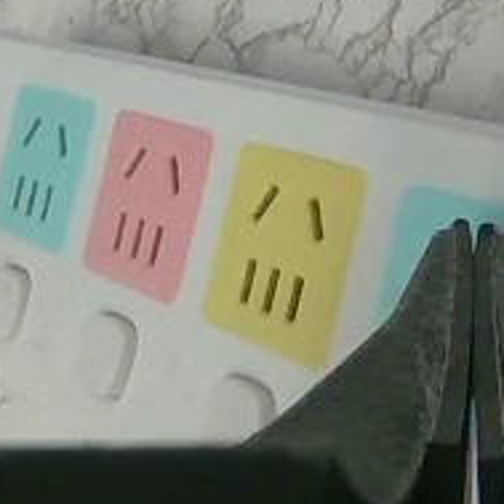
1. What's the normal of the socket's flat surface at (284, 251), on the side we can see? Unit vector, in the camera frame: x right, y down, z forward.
x=-0.75, y=-0.09, z=-0.65
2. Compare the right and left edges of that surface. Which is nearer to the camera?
The right edge.
